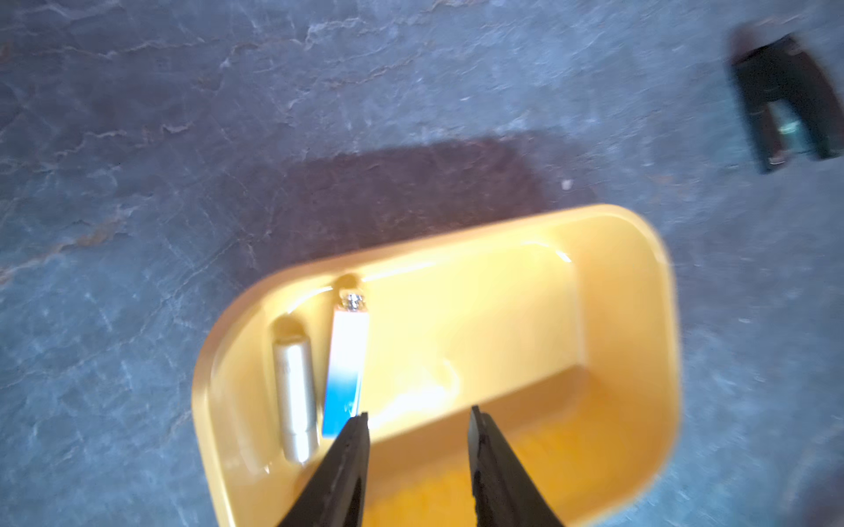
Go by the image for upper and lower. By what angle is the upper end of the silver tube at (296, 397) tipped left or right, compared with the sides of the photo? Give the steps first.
Ends: upper (291, 339); lower (301, 463)
Result: Left by 5 deg.
